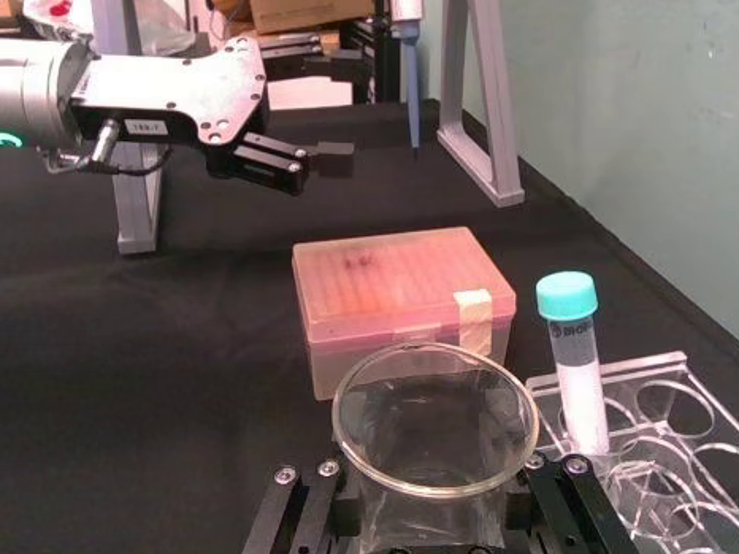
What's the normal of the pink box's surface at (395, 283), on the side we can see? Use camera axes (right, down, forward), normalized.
x=0.00, y=-0.80, z=-0.60

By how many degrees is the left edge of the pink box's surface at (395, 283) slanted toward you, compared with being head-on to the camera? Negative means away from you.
2

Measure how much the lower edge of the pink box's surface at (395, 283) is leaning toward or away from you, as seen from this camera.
53° toward

